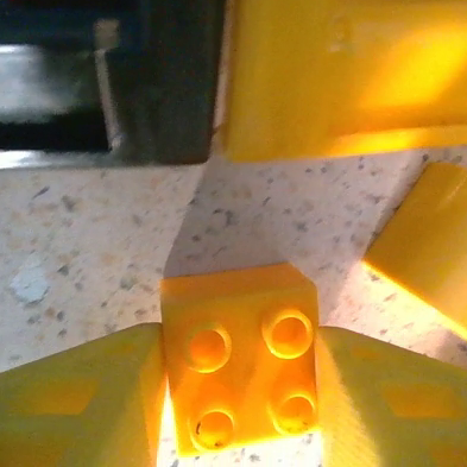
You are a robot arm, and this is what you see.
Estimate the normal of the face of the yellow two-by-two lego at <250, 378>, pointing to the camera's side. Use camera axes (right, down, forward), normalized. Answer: [0.15, 0.06, -0.99]
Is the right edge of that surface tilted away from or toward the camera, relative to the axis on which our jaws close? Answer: Away from the camera
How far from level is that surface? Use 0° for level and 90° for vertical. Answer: 11 deg
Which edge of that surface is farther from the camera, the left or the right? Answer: The right edge
